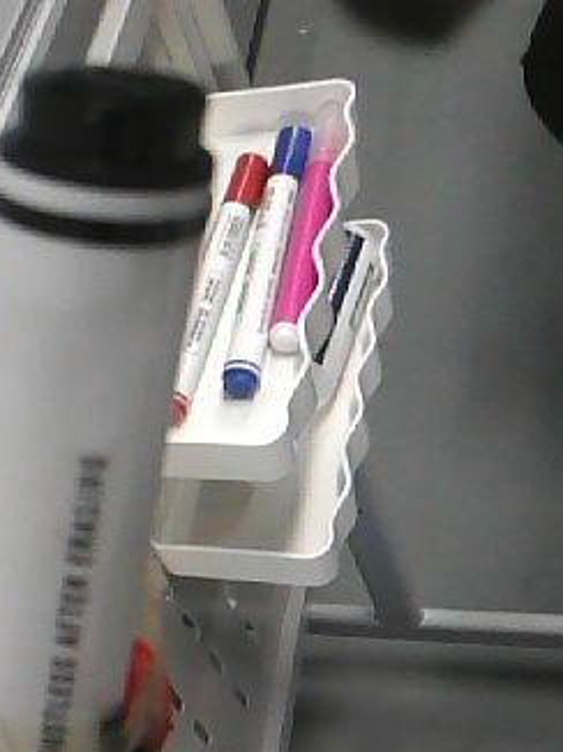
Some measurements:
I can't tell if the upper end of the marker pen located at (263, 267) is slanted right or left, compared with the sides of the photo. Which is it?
right
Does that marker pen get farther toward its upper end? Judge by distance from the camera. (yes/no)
yes
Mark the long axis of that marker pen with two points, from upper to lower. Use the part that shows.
(294, 126) and (235, 399)
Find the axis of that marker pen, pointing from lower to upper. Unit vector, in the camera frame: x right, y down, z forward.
(0.14, -0.80, 0.58)
